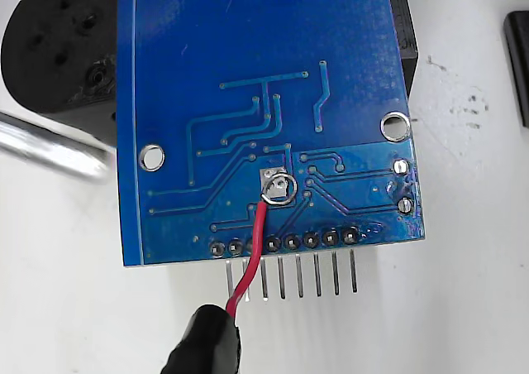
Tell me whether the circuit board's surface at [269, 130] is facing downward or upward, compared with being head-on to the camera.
upward
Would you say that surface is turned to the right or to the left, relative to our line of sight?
to the left
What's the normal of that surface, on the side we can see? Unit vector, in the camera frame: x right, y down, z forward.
x=-0.17, y=-0.09, z=-0.98
